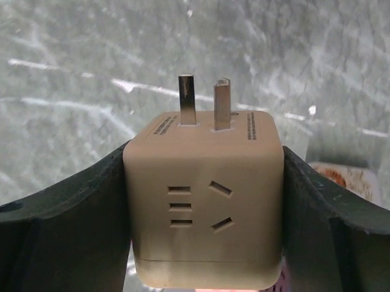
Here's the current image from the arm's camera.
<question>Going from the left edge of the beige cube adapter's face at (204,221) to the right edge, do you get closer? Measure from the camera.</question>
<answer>yes</answer>
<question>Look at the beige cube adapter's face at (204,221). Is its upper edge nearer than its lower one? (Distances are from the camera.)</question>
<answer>yes</answer>
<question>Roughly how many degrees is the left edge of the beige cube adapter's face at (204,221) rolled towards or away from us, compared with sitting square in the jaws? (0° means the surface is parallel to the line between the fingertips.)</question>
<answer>away by 4 deg</answer>
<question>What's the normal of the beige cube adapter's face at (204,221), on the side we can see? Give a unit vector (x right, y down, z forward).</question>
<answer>[-0.15, 0.33, -0.93]</answer>
